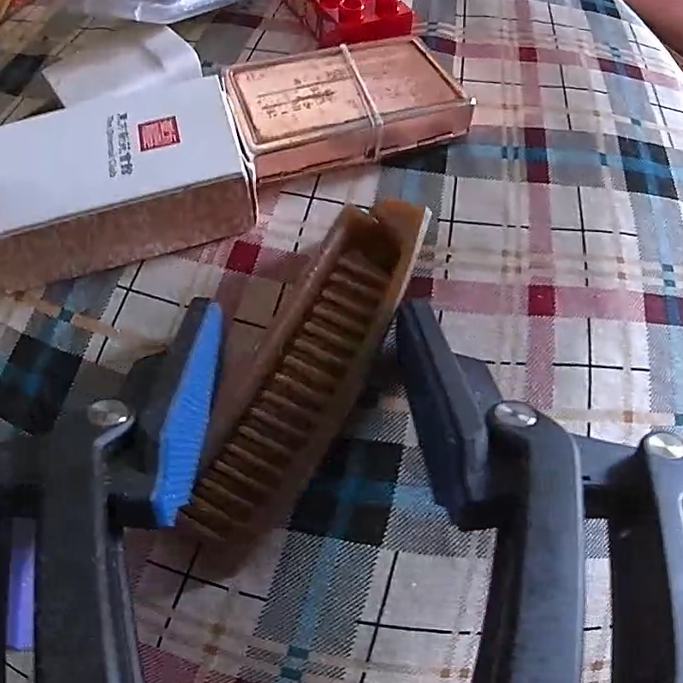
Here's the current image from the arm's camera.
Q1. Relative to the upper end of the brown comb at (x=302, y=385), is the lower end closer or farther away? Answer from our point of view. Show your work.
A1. Ends: lower (x=198, y=568); upper (x=398, y=194)
Axis, upper to lower (right, down, forward): [-0.42, 0.85, -0.31]
Result: closer

